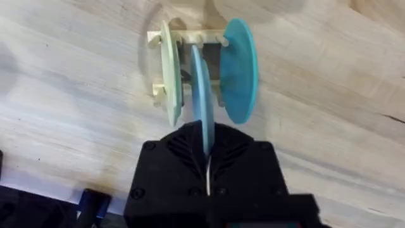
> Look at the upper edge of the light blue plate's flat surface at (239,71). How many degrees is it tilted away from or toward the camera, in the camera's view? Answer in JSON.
{"direction": "toward", "degrees": 5}
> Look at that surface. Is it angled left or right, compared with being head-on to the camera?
Left
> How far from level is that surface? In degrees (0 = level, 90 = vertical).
81°
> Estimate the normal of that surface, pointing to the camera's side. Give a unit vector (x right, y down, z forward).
(-0.98, 0.08, -0.19)
